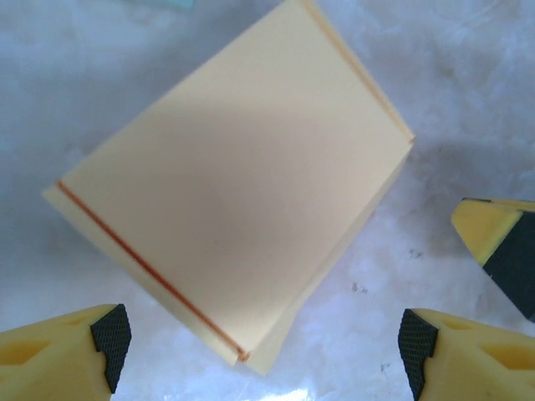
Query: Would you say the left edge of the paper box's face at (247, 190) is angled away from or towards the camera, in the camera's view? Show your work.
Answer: Normal (right, down, forward): x=0.39, y=-0.12, z=-0.91
Result: towards
